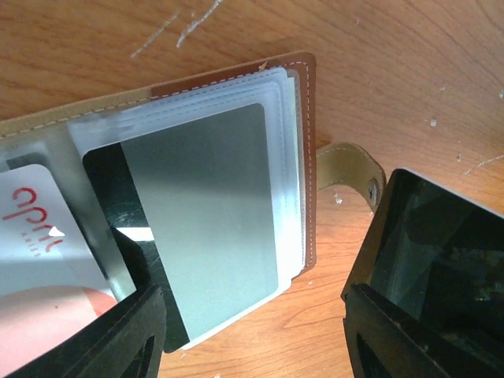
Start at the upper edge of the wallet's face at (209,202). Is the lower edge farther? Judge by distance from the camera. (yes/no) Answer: yes
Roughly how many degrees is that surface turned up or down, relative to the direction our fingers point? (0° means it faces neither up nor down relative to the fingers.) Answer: down by 1 degree
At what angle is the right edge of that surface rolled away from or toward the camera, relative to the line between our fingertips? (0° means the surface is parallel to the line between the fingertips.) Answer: away from the camera by 33 degrees
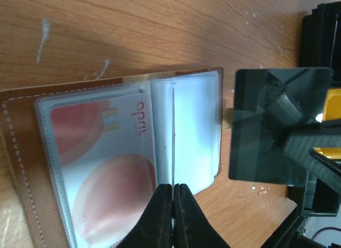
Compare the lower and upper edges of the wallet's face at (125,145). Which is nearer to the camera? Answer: the upper edge
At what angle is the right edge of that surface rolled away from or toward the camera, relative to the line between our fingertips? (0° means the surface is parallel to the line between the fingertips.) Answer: away from the camera by 44 degrees
